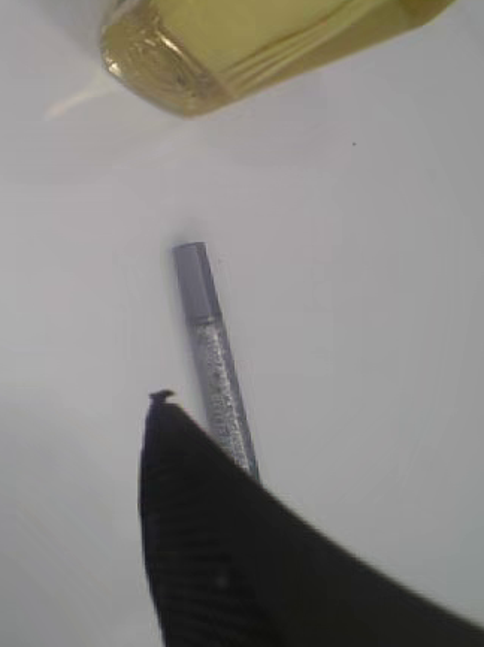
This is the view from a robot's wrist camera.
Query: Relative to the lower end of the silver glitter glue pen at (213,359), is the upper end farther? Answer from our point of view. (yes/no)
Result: No.
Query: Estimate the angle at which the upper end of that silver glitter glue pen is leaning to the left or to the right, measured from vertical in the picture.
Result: To the left by 13 degrees.
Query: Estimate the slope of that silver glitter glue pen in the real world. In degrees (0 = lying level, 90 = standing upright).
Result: 1 degree.
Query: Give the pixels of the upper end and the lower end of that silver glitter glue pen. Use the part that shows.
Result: (186,244) and (242,482)
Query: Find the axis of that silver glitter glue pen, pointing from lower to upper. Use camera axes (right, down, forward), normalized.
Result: [-0.20, -0.97, -0.15]
